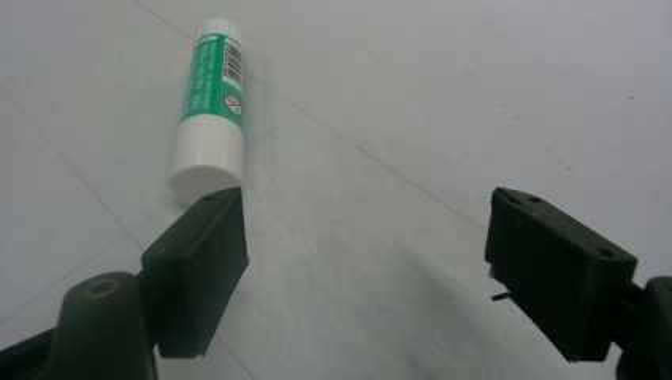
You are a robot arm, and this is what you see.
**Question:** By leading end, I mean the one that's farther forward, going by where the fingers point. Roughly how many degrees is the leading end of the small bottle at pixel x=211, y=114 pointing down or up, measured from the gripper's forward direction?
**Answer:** 39 degrees up

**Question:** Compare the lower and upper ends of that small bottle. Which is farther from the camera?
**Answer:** upper

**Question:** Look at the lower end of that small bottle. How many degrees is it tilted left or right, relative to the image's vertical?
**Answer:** 6 degrees left

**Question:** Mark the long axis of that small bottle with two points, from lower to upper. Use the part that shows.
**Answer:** x=202, y=203 and x=221, y=19

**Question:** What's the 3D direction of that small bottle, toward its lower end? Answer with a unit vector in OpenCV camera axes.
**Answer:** (0.12, 0.83, -0.54)

